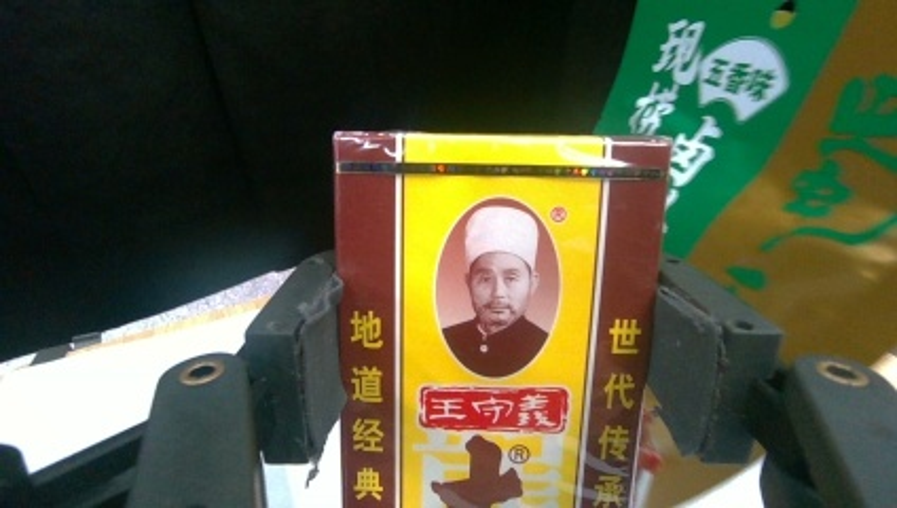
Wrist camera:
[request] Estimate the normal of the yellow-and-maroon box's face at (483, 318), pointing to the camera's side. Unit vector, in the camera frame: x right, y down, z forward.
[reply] (-0.03, 0.19, -0.98)
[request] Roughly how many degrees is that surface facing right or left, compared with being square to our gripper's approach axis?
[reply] 2° left
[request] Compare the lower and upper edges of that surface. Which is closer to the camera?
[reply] upper
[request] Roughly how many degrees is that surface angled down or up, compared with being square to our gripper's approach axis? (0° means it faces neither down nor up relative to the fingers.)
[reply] 7° up
